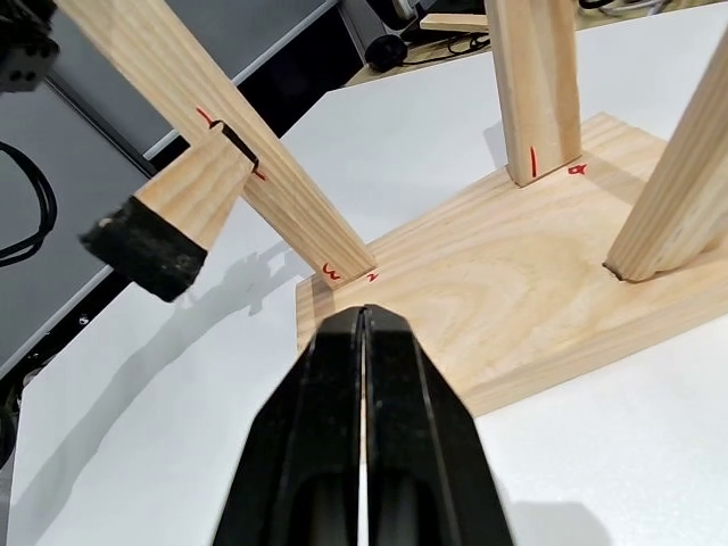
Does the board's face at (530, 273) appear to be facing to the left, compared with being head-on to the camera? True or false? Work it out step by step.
Normal (right, down, forward): x=-0.49, y=-0.63, z=-0.60
Result: True.
